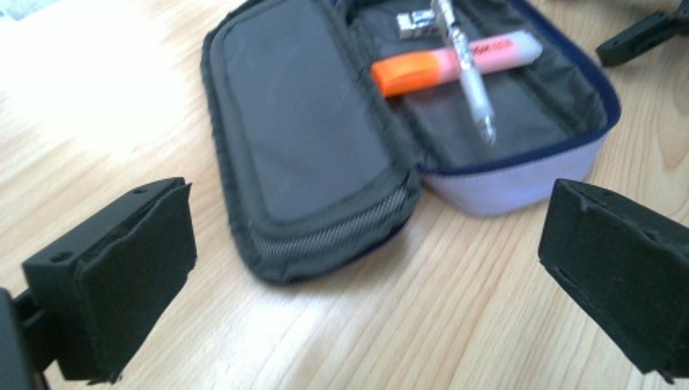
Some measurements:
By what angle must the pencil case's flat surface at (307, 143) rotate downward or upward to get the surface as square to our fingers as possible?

Turn it 41 degrees downward

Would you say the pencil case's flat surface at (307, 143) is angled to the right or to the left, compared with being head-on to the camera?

To the left

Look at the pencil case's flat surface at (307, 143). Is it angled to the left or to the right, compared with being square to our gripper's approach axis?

To the left

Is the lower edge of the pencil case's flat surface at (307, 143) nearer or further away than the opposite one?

Nearer

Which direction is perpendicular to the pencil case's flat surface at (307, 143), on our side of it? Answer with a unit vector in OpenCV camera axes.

x=-0.26, y=-0.39, z=-0.88

